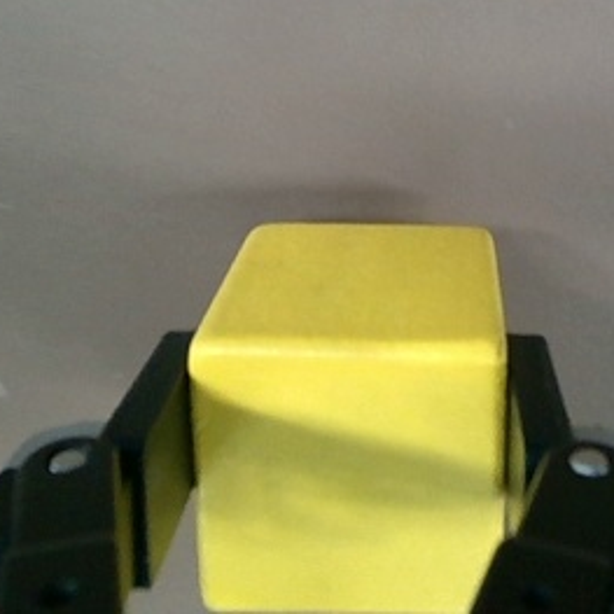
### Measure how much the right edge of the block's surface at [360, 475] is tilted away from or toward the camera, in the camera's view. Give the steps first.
Normal (right, down, forward): [-0.12, 0.42, -0.90]
Result: toward the camera by 5 degrees

